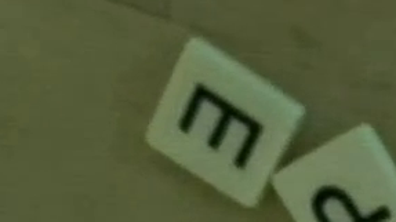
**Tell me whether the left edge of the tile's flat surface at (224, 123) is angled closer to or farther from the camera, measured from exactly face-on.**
Farther from the camera

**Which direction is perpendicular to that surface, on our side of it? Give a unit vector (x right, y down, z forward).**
(-0.42, 0.01, -0.91)

